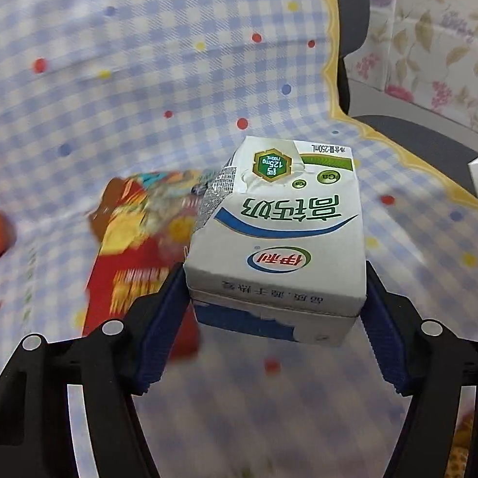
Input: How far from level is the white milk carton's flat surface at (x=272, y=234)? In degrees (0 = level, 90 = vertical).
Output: 12°
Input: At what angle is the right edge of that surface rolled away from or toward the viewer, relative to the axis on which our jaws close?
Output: Away from the viewer by 1°
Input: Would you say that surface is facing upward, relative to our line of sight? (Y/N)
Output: Y
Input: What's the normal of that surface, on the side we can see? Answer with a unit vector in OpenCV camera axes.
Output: (-0.03, -0.77, -0.64)
